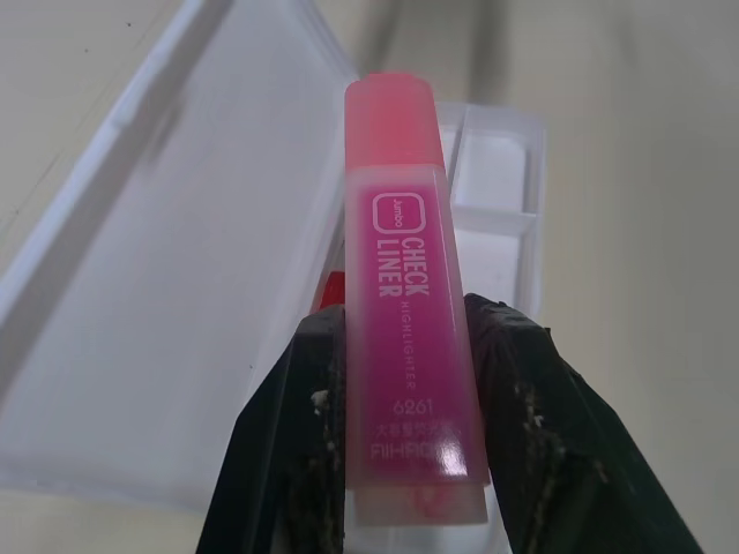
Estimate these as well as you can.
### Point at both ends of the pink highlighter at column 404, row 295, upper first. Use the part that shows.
column 396, row 72 and column 411, row 526

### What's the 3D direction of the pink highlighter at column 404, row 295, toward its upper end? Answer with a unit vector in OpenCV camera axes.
(0.01, -0.86, 0.51)

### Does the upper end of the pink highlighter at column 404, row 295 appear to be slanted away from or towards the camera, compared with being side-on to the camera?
Away.

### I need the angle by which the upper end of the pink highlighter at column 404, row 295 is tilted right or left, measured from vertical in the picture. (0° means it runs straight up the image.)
Left by 2°.

